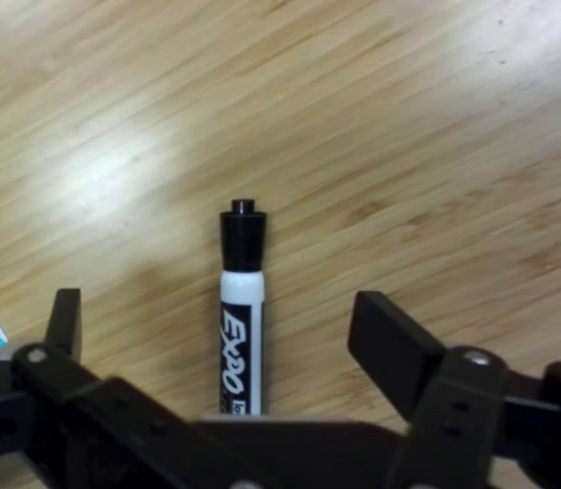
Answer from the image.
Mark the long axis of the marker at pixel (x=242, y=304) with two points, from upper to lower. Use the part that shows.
(x=242, y=199) and (x=241, y=414)
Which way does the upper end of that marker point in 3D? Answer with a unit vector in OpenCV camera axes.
x=0.01, y=-1.00, z=-0.06
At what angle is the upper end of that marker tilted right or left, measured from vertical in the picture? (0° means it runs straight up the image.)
0 degrees
